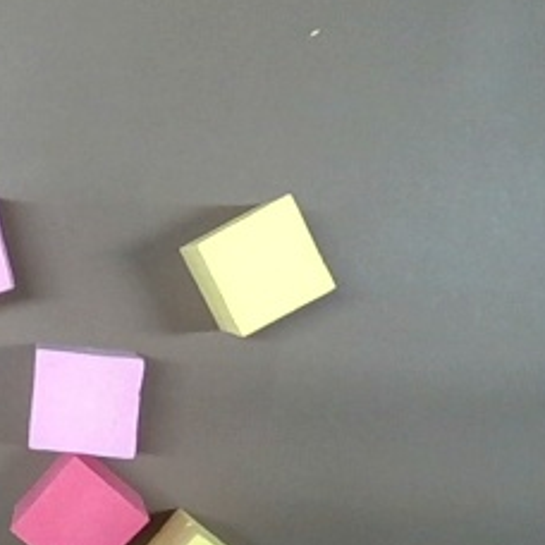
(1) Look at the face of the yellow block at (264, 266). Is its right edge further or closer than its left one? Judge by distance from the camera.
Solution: Further.
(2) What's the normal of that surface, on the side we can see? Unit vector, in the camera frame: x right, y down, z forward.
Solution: x=0.25, y=-0.01, z=-0.97
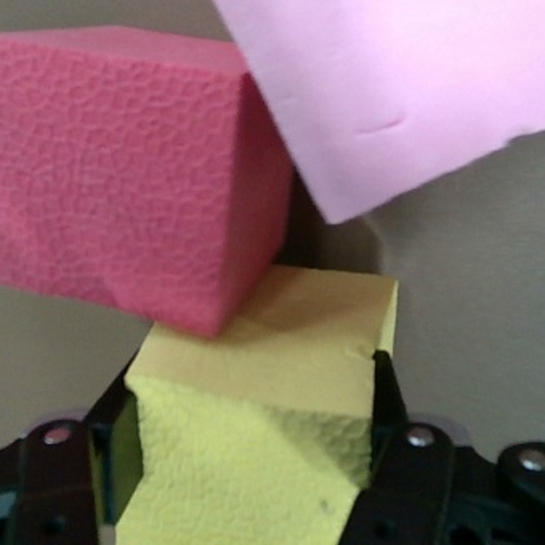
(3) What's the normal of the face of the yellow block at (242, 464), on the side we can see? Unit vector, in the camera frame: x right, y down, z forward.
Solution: x=-0.27, y=0.37, z=-0.89
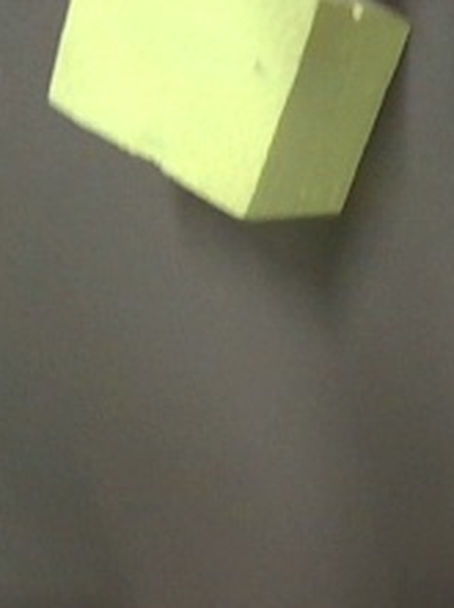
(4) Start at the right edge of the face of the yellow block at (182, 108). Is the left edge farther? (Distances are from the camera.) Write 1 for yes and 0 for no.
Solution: 1
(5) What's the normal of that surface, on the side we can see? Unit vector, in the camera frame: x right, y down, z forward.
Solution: x=-0.47, y=0.13, z=-0.87
